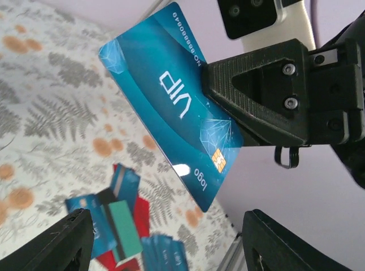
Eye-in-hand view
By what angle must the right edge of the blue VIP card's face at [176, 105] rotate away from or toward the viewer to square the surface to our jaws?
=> turn it toward the viewer by 45°
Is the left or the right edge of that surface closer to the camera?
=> left
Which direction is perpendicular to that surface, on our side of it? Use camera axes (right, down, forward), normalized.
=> x=0.74, y=-0.06, z=-0.67
